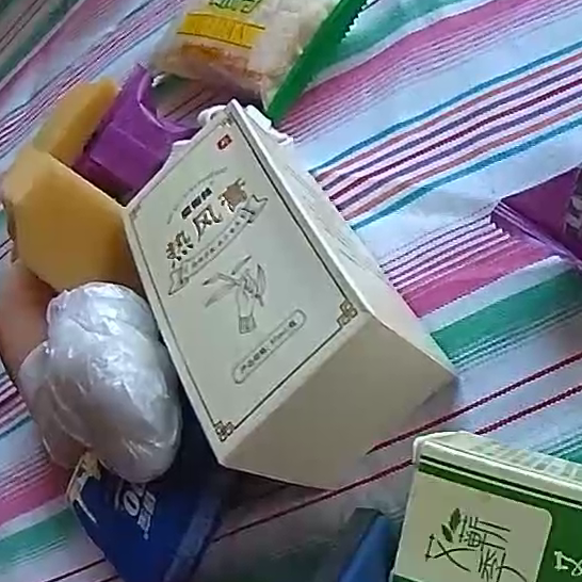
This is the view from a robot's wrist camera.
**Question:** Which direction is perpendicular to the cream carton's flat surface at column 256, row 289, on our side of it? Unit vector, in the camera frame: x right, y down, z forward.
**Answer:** [-0.54, -0.37, -0.76]

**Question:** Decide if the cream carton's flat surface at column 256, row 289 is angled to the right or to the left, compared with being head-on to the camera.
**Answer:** left

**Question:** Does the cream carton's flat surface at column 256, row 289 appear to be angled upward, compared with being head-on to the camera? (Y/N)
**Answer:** Y

